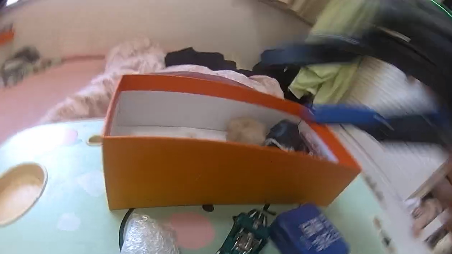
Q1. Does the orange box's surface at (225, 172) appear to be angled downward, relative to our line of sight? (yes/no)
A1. Yes

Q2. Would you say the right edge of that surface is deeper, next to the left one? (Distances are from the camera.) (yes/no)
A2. Yes

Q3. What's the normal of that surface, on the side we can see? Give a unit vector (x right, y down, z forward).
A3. [0.27, 0.52, -0.81]

